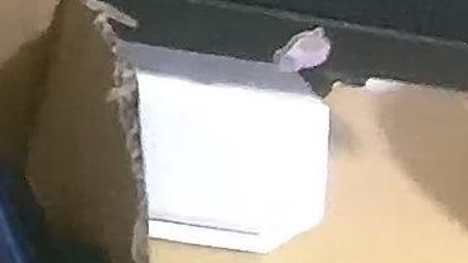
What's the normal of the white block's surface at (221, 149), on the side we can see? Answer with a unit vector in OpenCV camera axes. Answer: (0.25, 0.66, -0.71)
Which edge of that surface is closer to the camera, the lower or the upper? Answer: Upper.
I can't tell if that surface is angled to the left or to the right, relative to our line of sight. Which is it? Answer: Right.
